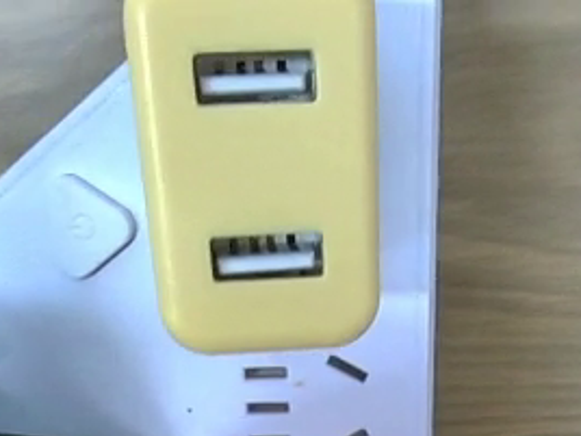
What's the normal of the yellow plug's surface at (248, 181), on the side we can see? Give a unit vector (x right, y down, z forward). [-0.05, 0.15, -0.99]
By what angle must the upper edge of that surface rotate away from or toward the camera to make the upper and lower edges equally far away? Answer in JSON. {"turn": "away", "degrees": 7}
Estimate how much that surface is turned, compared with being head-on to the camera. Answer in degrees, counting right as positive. -6
